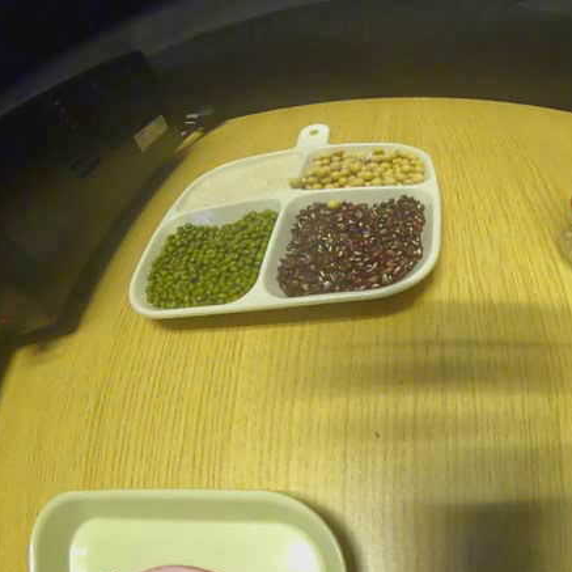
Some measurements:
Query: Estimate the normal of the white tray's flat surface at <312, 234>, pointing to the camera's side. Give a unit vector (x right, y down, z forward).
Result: [-0.27, -0.62, -0.73]
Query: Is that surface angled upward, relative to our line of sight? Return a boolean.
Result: True
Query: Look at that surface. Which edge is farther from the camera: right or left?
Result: Left
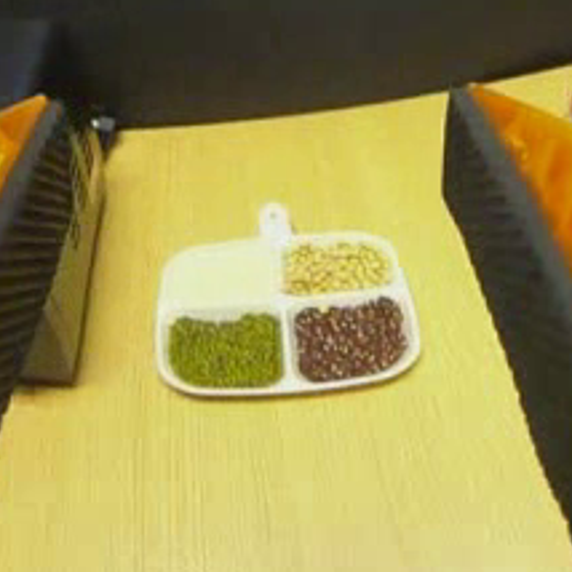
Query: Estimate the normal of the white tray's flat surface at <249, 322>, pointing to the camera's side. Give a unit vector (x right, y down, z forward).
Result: [-0.09, -0.60, -0.80]
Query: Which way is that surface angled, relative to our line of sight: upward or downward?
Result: Up
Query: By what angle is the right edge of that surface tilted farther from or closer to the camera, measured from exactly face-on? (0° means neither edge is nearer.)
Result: Closer by 8°
